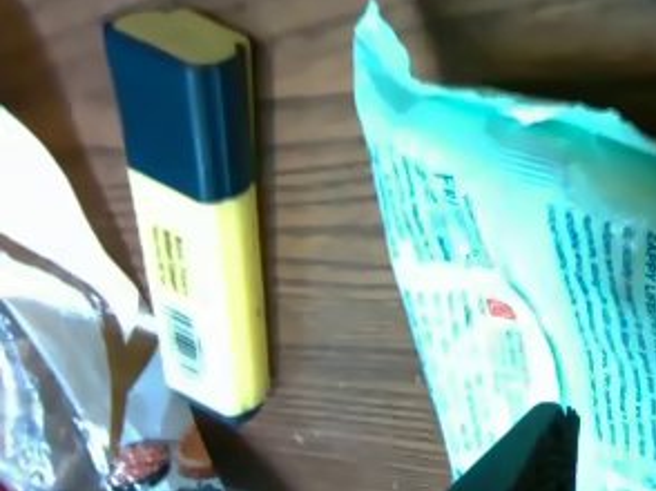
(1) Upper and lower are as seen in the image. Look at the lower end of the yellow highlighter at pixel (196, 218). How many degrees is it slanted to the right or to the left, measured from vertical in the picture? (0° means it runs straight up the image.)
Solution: 7 deg right
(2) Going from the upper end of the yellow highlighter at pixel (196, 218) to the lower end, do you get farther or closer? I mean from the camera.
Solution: Farther
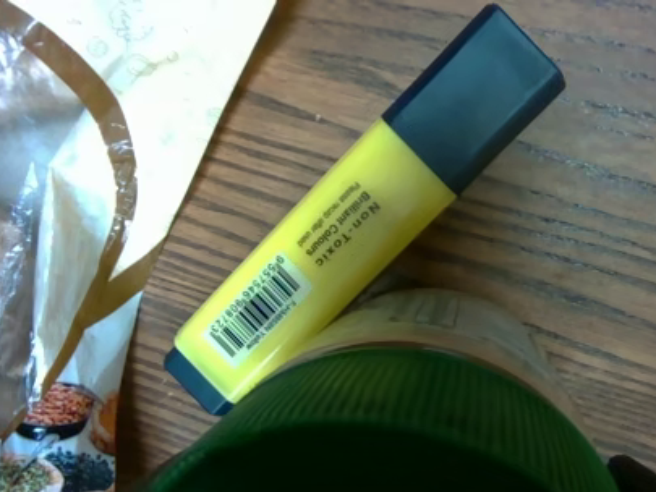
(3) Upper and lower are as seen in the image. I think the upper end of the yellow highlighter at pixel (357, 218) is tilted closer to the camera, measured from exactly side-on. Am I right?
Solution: Yes
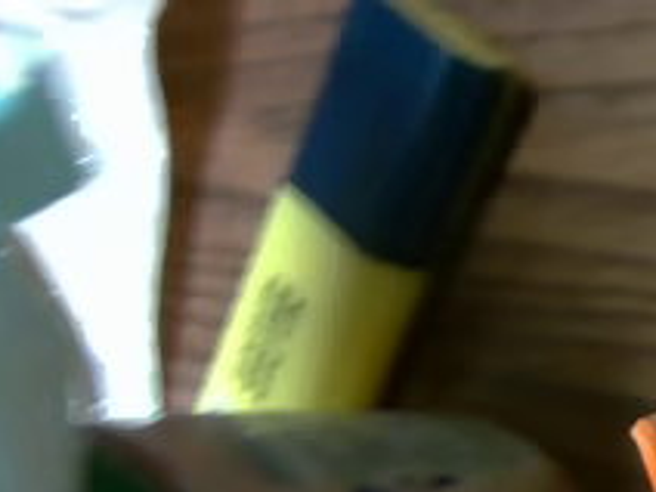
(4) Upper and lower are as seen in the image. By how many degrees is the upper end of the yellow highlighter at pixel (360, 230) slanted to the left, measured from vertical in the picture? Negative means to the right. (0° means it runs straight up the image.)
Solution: -27
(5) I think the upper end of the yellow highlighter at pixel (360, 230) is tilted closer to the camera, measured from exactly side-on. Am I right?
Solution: Yes
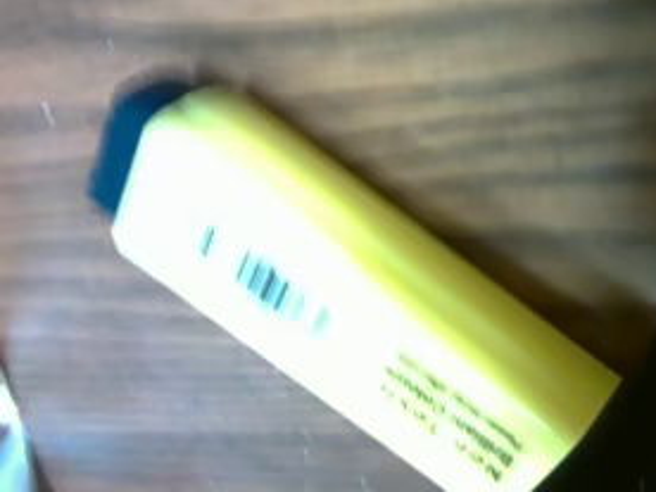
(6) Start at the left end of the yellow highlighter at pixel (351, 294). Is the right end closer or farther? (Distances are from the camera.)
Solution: Closer
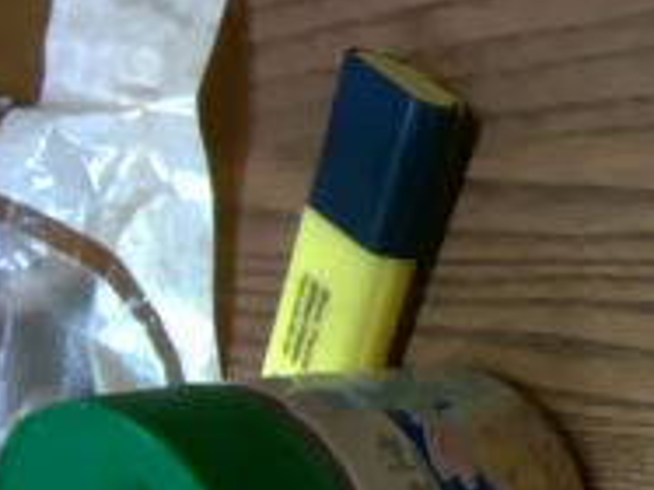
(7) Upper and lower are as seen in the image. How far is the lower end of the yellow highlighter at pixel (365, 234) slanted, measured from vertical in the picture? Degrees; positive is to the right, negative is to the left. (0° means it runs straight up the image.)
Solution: -19
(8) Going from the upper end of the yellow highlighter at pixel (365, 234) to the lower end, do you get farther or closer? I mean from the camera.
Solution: Farther
